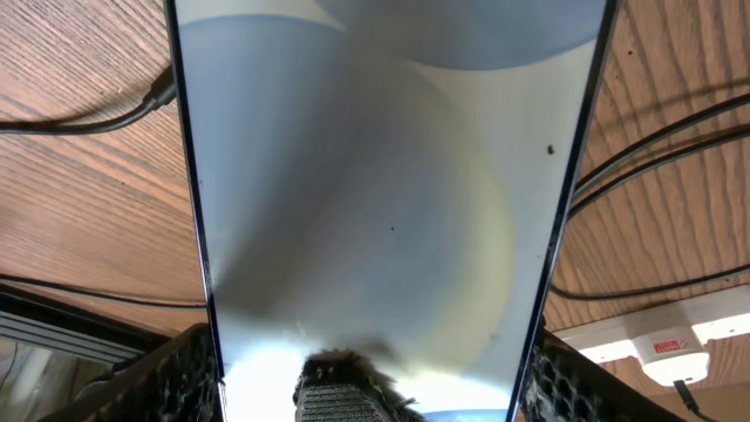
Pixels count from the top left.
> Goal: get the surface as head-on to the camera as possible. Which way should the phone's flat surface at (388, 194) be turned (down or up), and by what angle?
turn it 20° up
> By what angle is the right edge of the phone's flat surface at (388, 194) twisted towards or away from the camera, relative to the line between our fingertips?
1° towards the camera
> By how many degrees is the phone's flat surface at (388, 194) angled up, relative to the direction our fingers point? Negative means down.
4
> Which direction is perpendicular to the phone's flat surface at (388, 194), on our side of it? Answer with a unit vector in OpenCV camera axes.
[-0.02, 0.38, -0.93]
